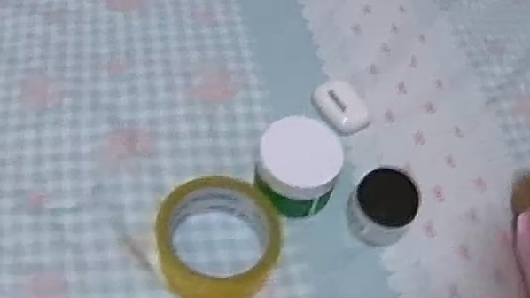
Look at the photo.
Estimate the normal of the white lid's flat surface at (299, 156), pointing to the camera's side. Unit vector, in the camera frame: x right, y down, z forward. (0.07, -0.58, -0.81)
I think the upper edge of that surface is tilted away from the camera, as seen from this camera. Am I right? Yes.
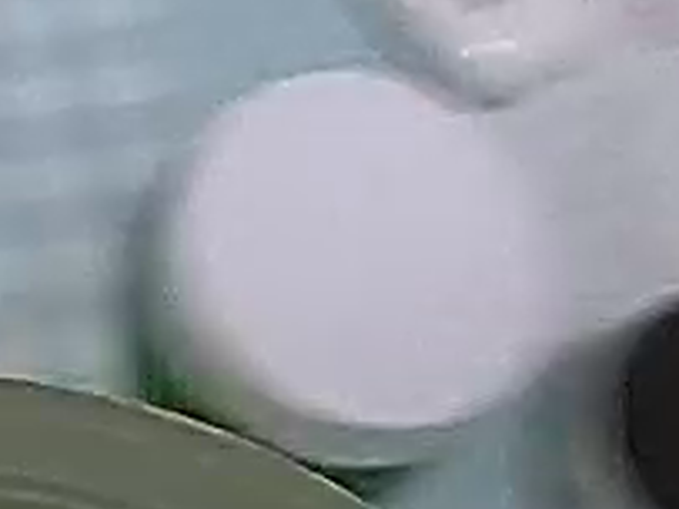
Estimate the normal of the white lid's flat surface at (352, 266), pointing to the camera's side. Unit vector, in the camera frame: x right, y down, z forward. (0.24, -0.45, -0.86)
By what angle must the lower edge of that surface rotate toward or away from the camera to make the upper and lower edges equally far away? Turn it 27° away from the camera.
